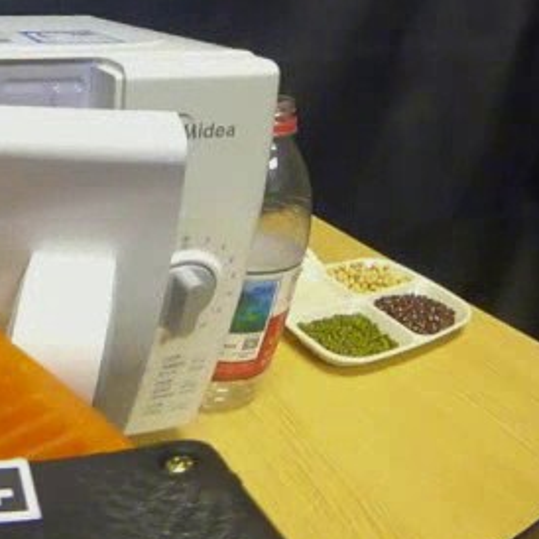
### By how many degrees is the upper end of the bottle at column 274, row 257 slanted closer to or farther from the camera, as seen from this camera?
22 degrees closer.

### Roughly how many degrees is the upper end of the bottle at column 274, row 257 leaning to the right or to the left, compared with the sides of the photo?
11 degrees right.

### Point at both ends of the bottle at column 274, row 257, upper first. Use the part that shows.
column 294, row 95 and column 232, row 414

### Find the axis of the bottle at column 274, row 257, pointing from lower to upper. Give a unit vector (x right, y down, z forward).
[0.12, -0.92, -0.36]

